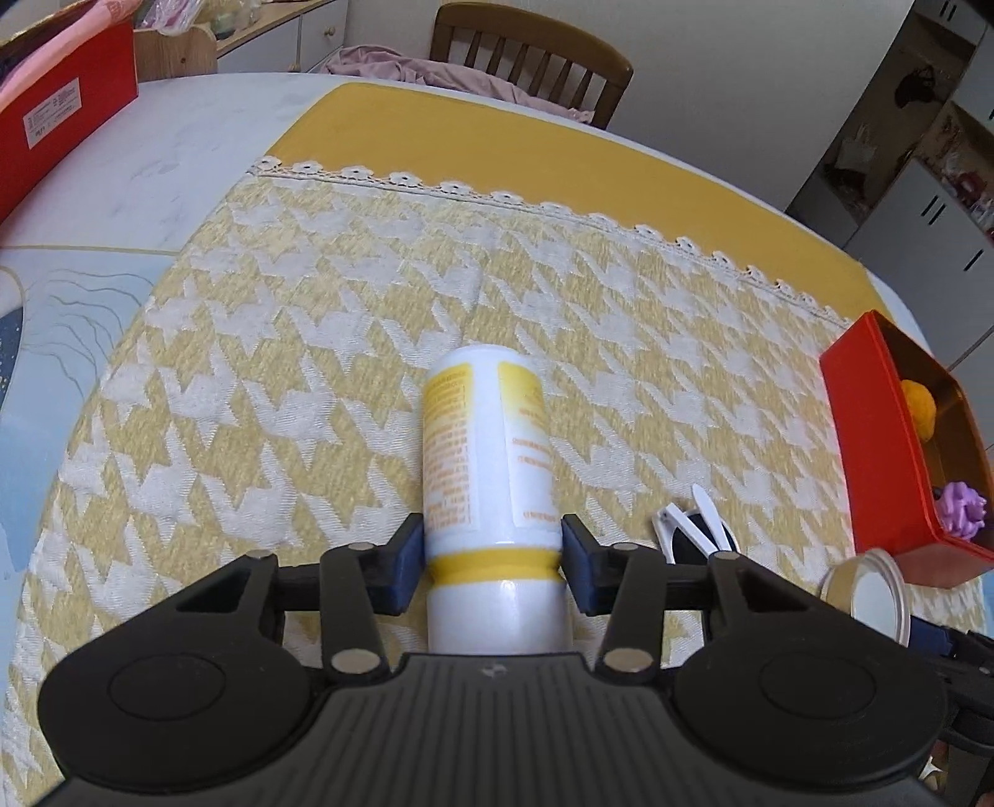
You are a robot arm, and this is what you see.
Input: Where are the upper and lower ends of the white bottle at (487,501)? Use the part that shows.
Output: (476,344) and (499,657)
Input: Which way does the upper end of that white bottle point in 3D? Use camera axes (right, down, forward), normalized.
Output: [-0.08, -0.82, 0.56]
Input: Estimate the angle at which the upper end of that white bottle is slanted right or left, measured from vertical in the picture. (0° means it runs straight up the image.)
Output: Left by 4°.
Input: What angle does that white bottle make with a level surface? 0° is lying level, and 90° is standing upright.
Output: 3°.
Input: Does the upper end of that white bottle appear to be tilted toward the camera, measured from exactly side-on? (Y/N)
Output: N
